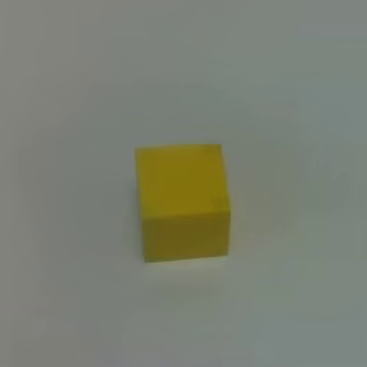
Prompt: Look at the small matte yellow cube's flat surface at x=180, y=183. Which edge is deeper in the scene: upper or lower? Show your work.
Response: Normal (right, down, forward): x=-0.01, y=-0.60, z=-0.80
Result: The upper edge.

